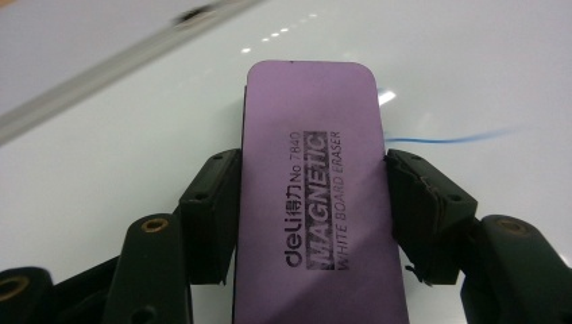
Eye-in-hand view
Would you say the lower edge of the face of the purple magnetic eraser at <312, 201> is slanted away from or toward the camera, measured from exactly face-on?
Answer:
toward the camera
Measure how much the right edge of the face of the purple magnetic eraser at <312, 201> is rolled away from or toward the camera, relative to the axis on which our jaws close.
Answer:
away from the camera by 2 degrees
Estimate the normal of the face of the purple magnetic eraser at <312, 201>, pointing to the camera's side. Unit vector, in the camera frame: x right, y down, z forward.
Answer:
[0.03, -0.40, -0.92]
